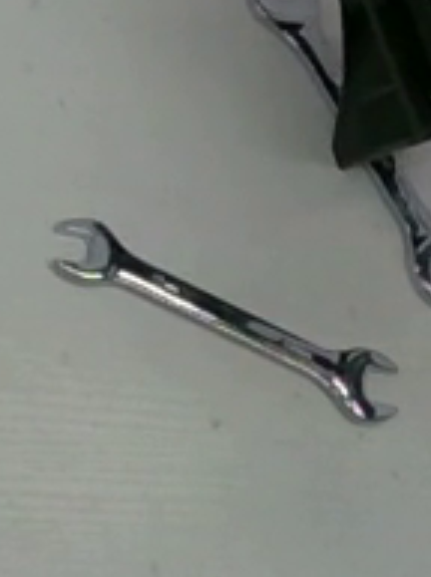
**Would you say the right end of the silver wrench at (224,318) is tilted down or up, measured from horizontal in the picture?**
down

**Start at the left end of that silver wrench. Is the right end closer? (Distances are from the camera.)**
no

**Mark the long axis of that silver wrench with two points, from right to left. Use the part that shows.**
(398,403) and (52,234)

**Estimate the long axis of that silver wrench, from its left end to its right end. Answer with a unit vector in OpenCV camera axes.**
(0.88, 0.43, 0.22)

